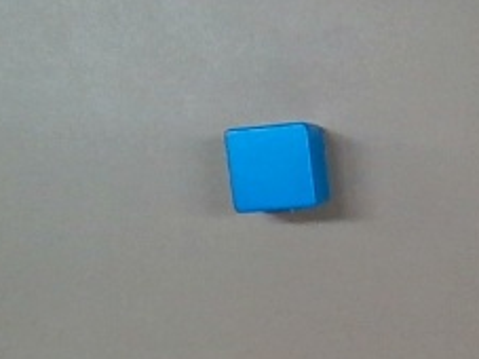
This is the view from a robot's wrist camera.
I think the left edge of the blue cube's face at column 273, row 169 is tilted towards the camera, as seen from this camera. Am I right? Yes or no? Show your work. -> Normal (right, down, forward): [-0.26, 0.03, -0.96]
Result: No
